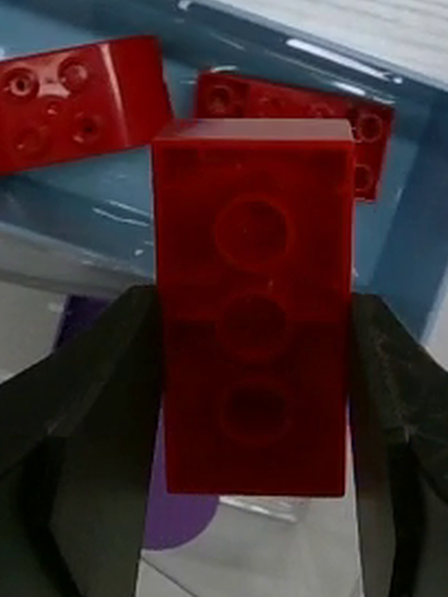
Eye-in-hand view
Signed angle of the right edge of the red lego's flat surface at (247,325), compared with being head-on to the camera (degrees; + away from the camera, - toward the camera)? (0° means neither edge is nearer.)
-2

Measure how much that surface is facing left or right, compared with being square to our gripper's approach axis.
1 degree right

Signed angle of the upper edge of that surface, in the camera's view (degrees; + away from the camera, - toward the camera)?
-27

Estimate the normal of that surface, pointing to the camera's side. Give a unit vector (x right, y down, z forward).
[-0.06, 0.42, -0.91]

